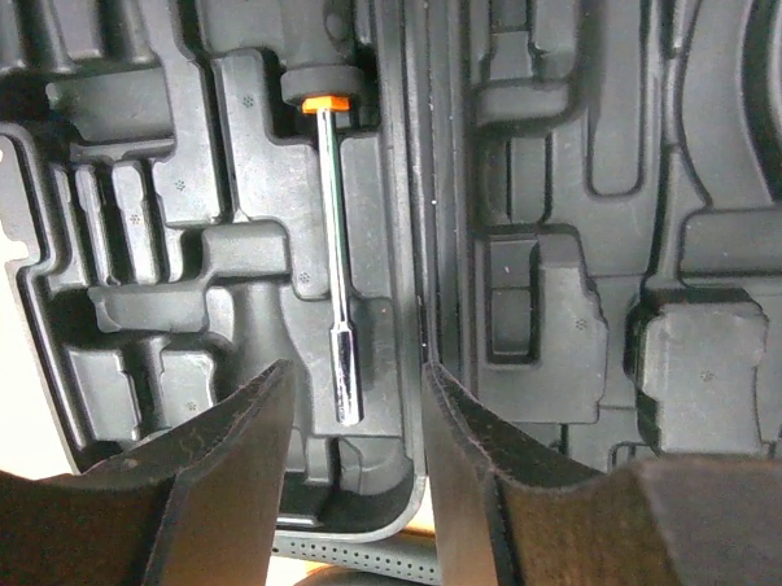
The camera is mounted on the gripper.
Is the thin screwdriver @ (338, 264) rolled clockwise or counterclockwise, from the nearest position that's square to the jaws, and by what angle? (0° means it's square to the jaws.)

counterclockwise by 4 deg

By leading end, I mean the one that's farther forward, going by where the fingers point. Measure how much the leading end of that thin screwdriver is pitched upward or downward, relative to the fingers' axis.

upward by 53 deg

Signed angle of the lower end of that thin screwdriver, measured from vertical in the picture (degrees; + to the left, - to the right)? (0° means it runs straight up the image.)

-4

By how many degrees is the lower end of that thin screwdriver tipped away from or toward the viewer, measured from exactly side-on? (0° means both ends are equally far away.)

away from the viewer by 8 deg

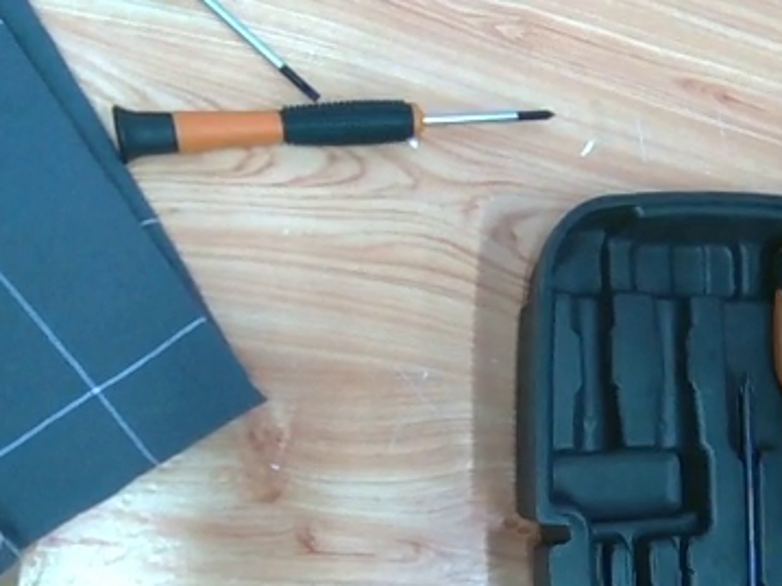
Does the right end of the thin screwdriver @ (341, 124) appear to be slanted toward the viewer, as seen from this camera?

nope

